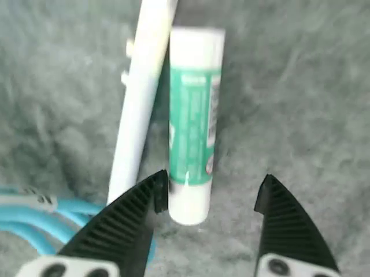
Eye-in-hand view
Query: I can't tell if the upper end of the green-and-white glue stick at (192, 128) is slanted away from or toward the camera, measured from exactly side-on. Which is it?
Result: toward the camera
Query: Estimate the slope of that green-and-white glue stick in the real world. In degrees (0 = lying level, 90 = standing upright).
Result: 0°
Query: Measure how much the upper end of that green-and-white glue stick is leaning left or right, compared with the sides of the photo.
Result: right by 3°
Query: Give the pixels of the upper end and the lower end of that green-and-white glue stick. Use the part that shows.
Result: (198, 27) and (186, 224)
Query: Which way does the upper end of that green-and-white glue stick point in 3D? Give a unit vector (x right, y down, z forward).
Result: (0.04, -0.93, -0.37)
